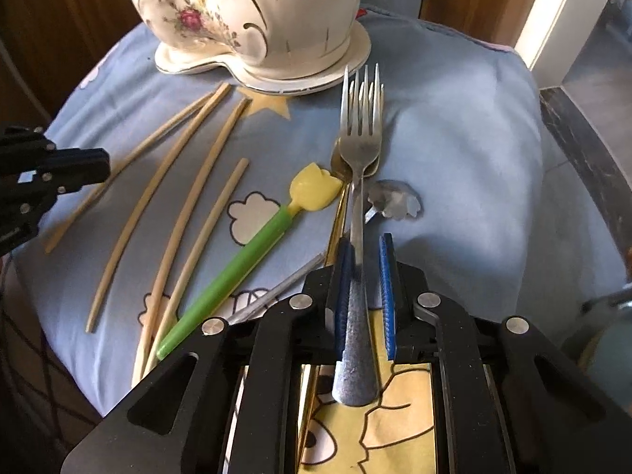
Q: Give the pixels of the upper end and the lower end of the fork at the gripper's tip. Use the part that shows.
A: (361, 63) and (358, 406)
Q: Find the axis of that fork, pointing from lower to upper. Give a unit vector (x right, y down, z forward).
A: x=0.07, y=-0.96, z=0.27
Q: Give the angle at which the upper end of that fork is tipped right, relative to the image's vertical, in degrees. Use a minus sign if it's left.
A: 1
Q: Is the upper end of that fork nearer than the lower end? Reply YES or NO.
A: NO
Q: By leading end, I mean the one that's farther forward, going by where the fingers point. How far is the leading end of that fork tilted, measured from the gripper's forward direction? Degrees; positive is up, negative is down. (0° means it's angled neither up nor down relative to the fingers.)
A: 47
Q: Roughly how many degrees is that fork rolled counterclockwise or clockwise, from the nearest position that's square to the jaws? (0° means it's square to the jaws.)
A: 0 deg
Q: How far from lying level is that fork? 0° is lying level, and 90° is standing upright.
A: 1 deg
